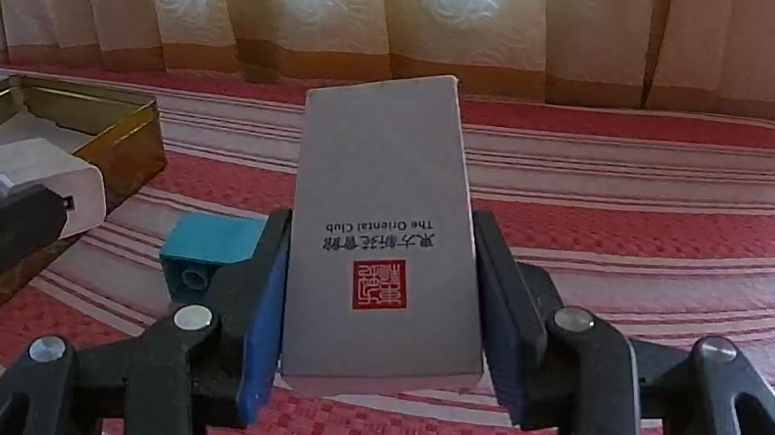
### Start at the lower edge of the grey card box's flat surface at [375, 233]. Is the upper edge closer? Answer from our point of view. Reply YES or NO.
NO

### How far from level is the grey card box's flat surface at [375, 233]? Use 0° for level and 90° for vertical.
30 deg

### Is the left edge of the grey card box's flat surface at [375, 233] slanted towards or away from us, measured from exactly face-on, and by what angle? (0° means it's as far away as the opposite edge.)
7 deg away

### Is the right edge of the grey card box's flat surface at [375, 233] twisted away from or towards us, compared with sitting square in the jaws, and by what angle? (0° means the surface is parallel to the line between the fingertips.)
7 deg towards

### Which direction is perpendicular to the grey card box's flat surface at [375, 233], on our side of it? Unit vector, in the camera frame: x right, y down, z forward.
x=-0.10, y=-0.42, z=-0.90

